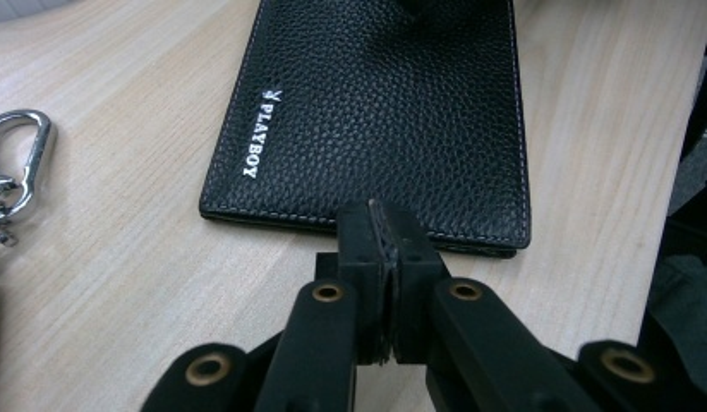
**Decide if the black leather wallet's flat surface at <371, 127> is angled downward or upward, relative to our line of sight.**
Up

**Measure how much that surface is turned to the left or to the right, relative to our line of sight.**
Right by 6 degrees

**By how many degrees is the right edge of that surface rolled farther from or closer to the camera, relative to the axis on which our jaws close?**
Farther by 1 degree

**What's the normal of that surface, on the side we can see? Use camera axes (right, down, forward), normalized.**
x=0.04, y=-0.43, z=-0.90

